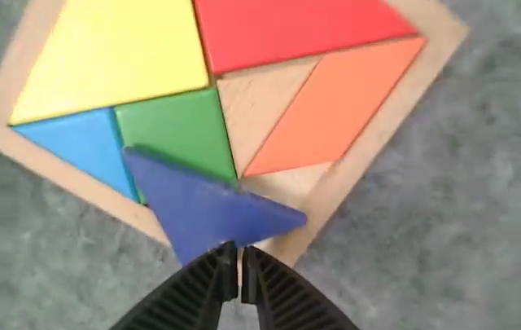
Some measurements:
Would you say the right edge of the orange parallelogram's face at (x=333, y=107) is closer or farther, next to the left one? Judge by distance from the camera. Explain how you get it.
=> Normal (right, down, forward): (0.07, 0.25, -0.97)
Result: Farther.
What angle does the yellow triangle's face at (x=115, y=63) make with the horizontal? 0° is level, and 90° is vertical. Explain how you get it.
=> Normal (right, down, forward): (0.02, 0.23, -0.97)
Up: (0.05, 0.22, -0.98)
Result: 2°.
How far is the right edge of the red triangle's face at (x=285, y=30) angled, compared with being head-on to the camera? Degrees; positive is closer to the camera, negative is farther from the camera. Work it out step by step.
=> Normal (right, down, forward): (0.06, 0.19, -0.98)
Result: -7
